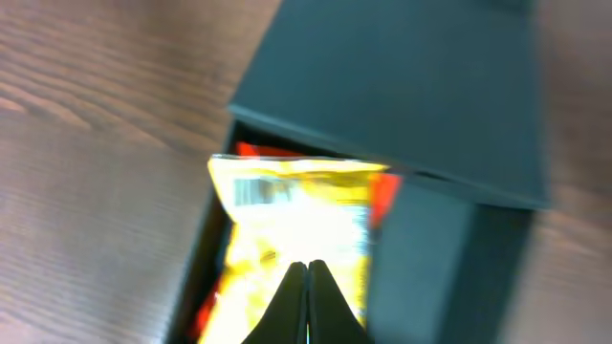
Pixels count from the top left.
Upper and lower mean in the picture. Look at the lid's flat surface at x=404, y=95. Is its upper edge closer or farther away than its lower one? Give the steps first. Normal (right, down, forward): [0.12, -0.41, -0.90]
Result: Farther away
